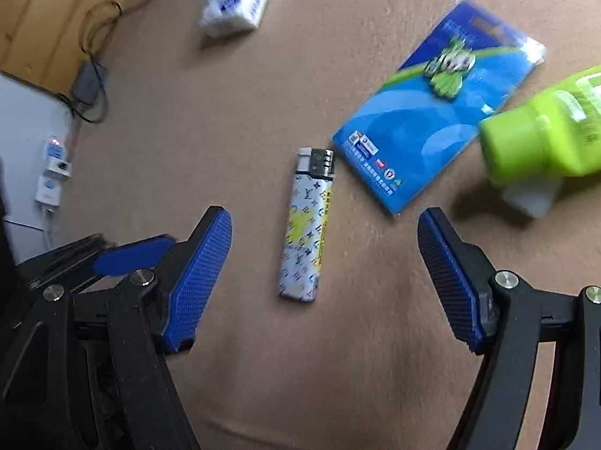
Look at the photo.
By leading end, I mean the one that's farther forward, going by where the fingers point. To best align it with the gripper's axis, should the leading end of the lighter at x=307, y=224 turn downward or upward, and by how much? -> turn it 56° down
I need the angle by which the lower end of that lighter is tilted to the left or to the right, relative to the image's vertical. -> 8° left
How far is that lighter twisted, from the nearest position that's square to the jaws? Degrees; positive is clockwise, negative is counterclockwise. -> 9
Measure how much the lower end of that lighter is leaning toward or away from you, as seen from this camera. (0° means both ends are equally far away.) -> 1° toward
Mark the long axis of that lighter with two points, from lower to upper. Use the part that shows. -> x=295, y=300 and x=318, y=148
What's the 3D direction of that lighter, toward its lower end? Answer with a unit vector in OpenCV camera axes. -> x=-0.15, y=0.99, z=-0.02
